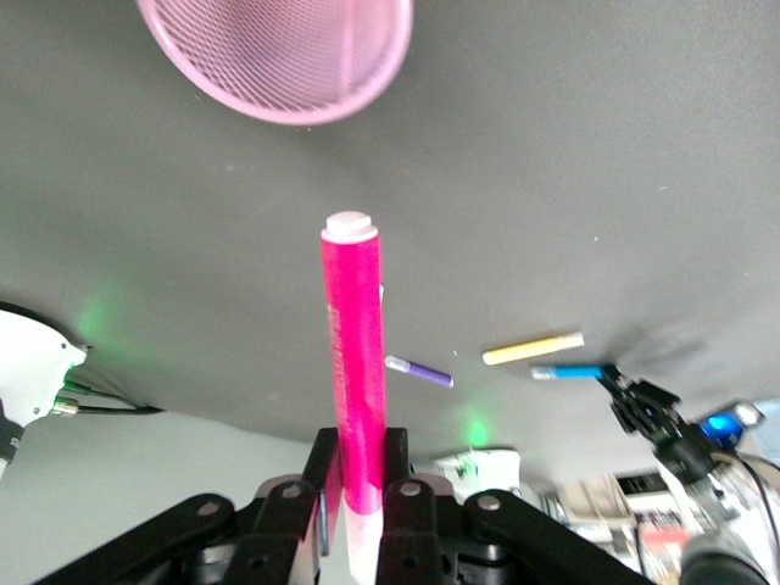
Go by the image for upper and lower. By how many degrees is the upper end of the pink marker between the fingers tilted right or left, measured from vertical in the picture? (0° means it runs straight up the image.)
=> 3° left.
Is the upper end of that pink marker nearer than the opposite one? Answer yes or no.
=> Yes.
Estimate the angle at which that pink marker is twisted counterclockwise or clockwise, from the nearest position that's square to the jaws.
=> 0°.
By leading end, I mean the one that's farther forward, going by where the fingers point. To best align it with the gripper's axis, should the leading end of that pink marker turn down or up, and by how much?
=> Turn it 73° up.
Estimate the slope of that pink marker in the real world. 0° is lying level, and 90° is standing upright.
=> 38°.
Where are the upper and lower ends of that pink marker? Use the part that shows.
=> [349, 211] and [367, 584]
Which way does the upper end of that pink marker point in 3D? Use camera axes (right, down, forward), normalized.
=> (-0.02, -0.93, -0.36)
